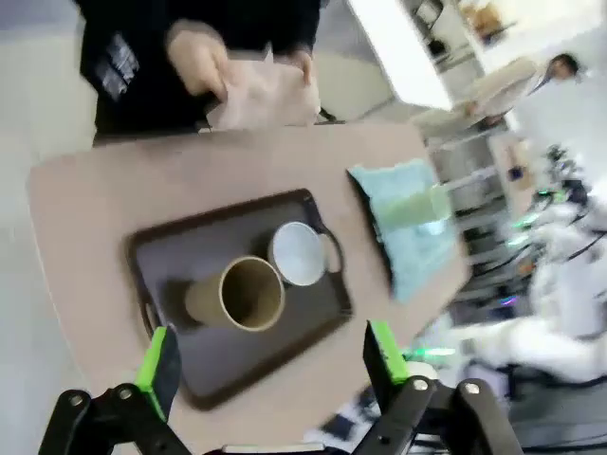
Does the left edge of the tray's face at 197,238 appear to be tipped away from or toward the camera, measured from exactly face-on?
Toward.
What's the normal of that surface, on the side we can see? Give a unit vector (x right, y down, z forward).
[0.63, -0.24, -0.74]
